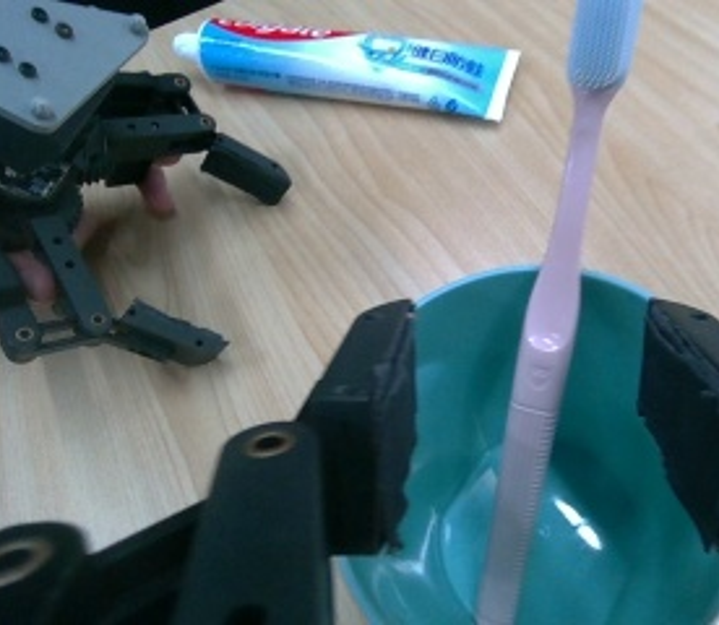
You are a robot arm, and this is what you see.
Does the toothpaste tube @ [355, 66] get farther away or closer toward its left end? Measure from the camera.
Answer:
Farther away
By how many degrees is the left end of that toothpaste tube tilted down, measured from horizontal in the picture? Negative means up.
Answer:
-7
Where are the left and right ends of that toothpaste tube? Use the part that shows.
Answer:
[173, 45] and [515, 85]
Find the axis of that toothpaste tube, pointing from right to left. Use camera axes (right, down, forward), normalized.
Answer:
(-0.92, -0.18, 0.34)
